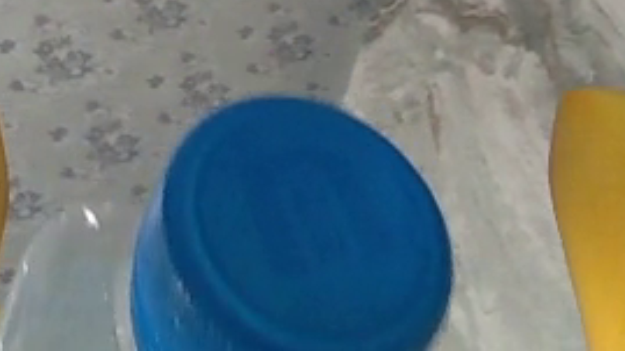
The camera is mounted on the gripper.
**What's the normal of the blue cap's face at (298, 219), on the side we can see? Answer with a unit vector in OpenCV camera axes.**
[0.09, -0.55, -0.83]

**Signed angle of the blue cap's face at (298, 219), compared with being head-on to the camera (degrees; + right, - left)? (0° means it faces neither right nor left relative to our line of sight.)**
5

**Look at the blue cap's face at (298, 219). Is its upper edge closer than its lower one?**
no

